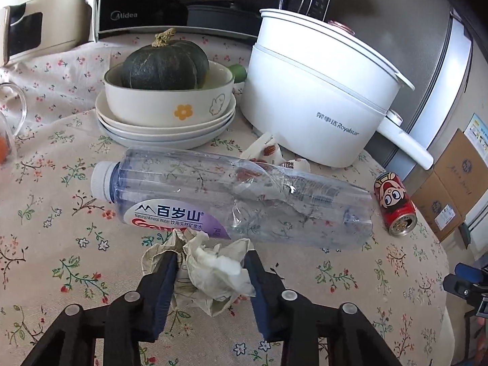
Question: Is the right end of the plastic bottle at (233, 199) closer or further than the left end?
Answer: Further

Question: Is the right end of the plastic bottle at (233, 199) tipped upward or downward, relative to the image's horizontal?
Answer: Down

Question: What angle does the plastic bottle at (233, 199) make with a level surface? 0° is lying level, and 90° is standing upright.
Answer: 1 degree

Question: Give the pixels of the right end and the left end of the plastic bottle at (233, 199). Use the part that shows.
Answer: (373, 224) and (91, 177)

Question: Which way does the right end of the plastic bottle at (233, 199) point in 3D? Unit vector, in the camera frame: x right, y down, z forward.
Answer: [0.96, 0.17, 0.20]

